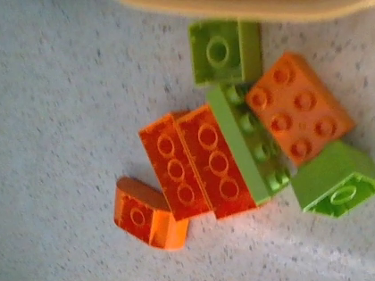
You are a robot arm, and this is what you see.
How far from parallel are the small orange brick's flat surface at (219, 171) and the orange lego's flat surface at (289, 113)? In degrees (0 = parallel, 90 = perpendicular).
3°
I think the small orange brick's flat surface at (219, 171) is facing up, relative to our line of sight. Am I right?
no
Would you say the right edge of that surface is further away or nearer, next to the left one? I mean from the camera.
nearer
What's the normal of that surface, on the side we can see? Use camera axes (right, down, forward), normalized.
[-0.60, 0.11, -0.79]
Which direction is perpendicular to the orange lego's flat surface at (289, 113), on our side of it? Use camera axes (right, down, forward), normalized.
[-0.56, 0.10, -0.83]
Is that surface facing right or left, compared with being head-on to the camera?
left
